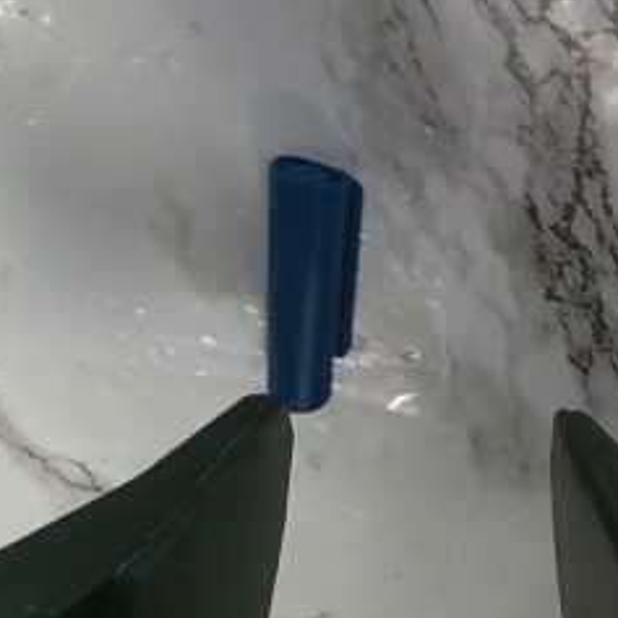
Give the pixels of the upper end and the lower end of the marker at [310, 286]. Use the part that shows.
[319, 158] and [301, 413]

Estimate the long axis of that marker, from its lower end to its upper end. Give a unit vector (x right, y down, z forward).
(0.06, -0.84, -0.54)

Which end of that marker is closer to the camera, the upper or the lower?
upper

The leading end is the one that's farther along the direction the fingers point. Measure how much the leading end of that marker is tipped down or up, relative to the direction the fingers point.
up by 72 degrees

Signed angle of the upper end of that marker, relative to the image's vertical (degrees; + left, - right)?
-4

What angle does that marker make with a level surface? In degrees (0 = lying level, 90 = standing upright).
2 degrees

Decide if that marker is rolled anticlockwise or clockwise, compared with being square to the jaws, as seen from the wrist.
clockwise

